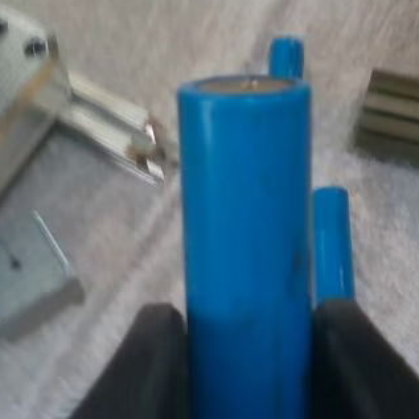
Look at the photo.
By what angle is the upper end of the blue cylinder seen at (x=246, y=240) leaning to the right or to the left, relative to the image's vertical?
left by 1°
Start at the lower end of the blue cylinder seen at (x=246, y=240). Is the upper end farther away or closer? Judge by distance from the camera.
closer
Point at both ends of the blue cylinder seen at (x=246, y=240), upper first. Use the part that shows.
(x=242, y=76) and (x=251, y=418)
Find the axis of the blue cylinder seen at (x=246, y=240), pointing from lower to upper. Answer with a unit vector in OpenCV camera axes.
(-0.03, -0.95, -0.31)
